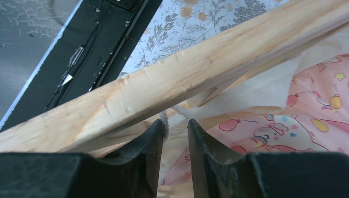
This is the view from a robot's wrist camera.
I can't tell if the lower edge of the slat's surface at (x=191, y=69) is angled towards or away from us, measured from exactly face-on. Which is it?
towards
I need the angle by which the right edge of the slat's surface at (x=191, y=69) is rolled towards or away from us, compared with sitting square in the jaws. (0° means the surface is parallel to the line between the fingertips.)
away by 2°
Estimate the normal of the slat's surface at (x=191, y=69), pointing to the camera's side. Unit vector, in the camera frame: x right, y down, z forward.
x=0.01, y=-0.15, z=-0.99
